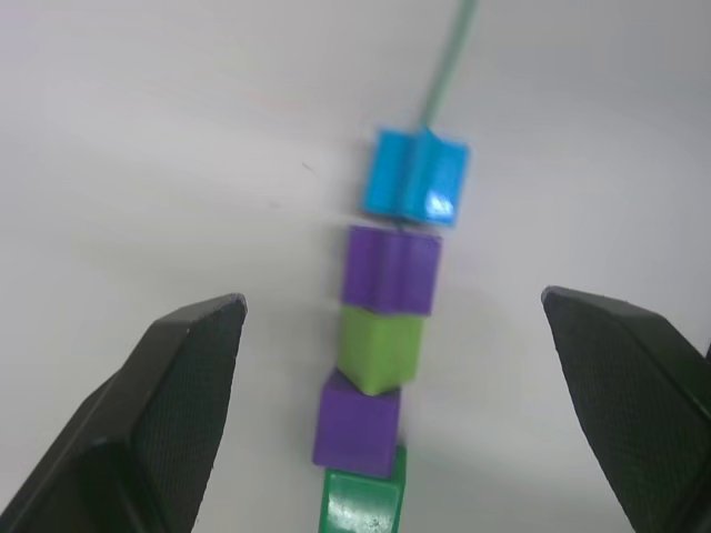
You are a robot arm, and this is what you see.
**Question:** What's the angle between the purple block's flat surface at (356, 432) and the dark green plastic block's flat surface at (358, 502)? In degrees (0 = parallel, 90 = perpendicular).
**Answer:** 2 deg

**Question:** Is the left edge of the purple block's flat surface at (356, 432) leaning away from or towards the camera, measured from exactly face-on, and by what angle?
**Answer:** Away from the camera by 6 deg

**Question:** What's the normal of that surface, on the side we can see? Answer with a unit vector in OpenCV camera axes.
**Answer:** x=-0.10, y=0.05, z=-0.99

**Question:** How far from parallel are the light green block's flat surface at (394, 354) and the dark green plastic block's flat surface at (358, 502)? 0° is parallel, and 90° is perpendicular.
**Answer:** 44 deg

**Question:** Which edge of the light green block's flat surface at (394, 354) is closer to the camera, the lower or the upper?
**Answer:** The upper edge

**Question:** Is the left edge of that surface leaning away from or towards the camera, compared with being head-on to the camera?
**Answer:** Towards the camera

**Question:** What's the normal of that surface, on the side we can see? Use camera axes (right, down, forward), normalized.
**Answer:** x=0.57, y=0.22, z=-0.79

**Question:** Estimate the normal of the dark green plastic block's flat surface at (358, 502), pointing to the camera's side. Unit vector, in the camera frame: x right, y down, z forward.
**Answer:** x=-0.13, y=0.07, z=-0.99

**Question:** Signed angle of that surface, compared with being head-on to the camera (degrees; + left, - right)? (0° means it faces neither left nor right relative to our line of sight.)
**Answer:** 8

